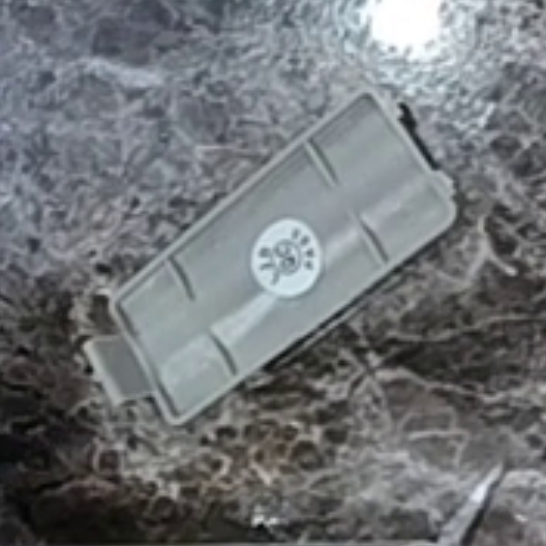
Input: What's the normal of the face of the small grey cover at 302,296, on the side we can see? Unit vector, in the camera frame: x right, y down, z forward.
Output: (-0.49, -0.04, -0.87)
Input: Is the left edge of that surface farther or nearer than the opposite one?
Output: Farther.
